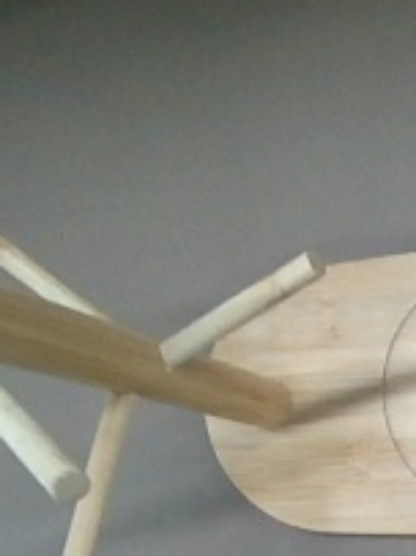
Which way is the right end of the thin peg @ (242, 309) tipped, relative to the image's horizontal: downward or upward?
Upward
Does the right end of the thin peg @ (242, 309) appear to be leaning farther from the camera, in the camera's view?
No
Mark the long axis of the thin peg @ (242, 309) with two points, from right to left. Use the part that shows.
(318, 261) and (164, 359)
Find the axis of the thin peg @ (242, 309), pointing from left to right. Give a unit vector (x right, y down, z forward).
[0.68, -0.48, -0.56]
